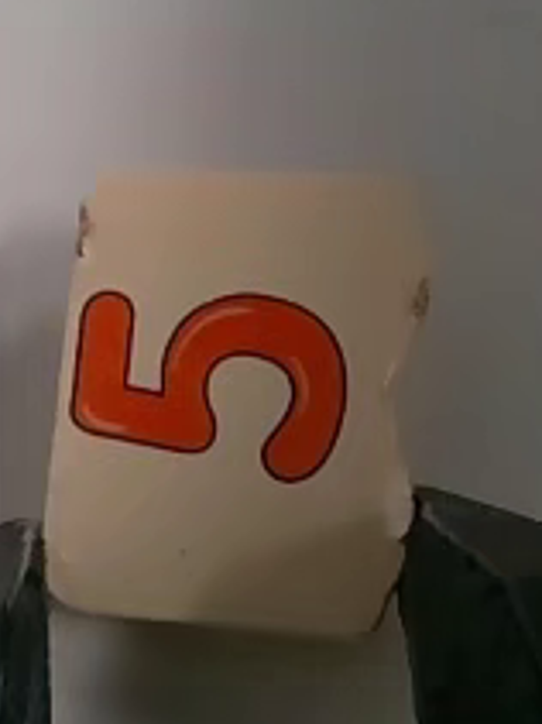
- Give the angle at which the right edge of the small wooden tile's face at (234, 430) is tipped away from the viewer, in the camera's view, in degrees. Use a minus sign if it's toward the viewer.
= -1
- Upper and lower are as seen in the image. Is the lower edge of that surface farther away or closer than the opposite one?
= Closer
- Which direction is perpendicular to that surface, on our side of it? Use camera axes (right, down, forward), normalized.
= [0.00, -0.25, -0.97]
